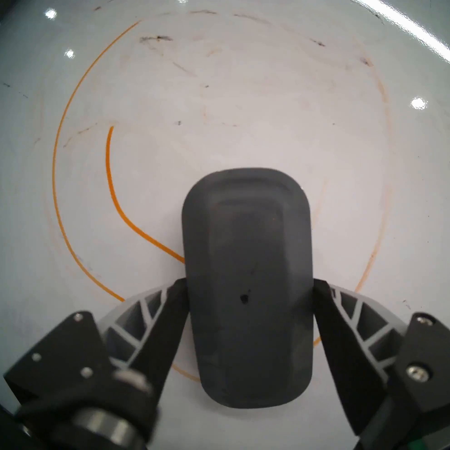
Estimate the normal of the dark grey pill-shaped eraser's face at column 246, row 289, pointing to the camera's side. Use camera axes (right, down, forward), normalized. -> [-0.10, 0.07, -0.99]
